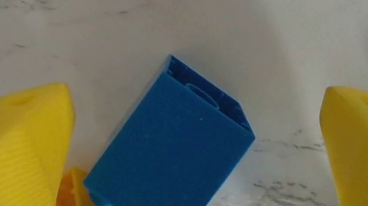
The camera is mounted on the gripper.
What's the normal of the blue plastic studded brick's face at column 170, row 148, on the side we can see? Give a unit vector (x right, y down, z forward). x=-0.03, y=0.29, z=-0.96
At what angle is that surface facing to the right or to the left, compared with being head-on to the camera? to the left by 4 deg
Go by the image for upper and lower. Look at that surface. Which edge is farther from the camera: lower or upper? the lower edge
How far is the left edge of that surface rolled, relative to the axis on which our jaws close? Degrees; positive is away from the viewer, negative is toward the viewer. -1
